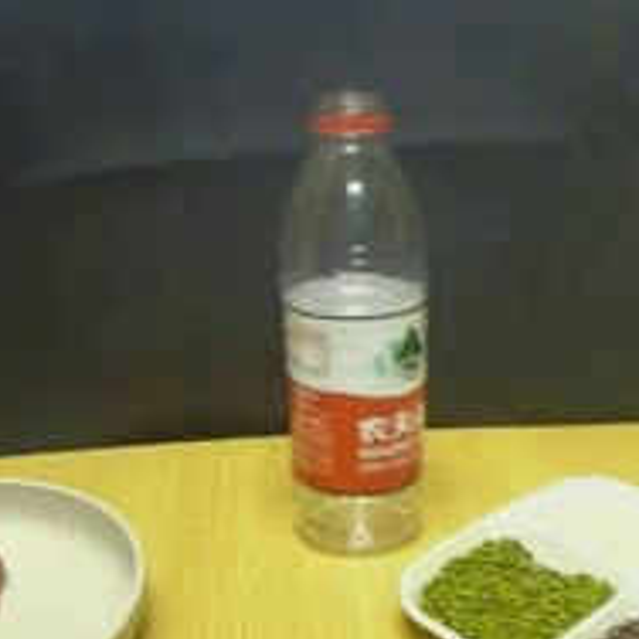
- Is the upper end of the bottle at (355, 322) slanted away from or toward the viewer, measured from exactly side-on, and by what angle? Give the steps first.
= Ends: upper (350, 93); lower (356, 552)
Axis, lower to upper (right, down, forward): x=-0.02, y=-0.99, z=-0.16
Result: 10 degrees toward
